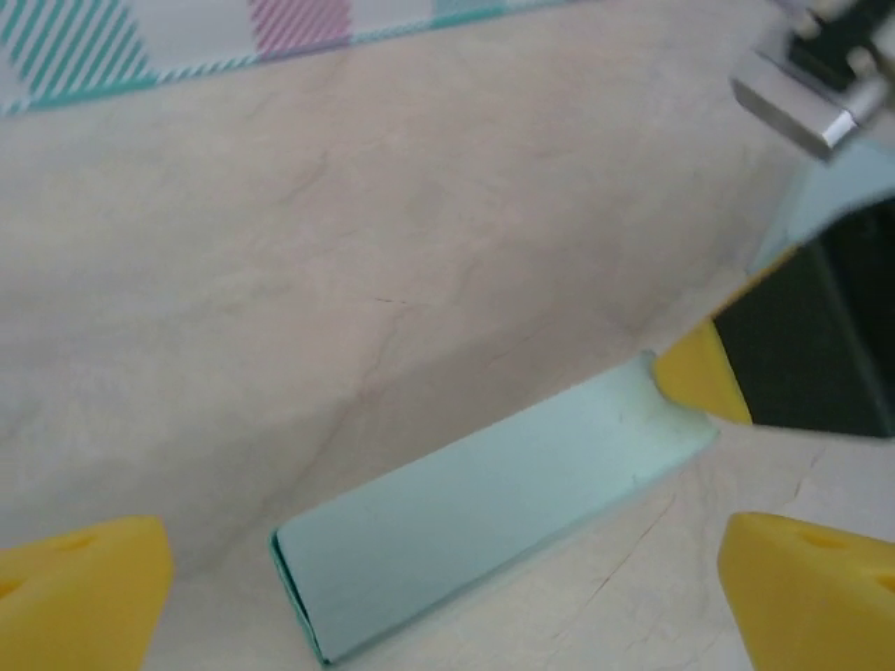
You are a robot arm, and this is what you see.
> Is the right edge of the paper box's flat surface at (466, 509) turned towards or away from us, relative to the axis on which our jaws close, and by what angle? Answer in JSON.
{"direction": "away", "degrees": 7}
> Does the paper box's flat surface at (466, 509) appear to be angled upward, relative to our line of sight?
yes
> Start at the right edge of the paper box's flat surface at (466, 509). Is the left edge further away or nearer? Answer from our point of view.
nearer
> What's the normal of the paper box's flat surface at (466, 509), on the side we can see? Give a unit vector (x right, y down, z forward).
(0.13, -0.56, -0.82)
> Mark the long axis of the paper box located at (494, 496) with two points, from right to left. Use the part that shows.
(690, 388) and (291, 605)
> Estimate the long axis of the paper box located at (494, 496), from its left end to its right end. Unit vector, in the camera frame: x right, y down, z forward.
(0.86, -0.34, 0.38)
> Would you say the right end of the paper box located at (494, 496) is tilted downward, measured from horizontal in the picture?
no
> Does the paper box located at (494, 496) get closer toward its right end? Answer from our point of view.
no
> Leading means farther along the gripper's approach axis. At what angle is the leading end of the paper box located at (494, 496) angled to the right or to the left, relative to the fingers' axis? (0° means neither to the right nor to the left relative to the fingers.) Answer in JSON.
{"direction": "right", "degrees": 61}
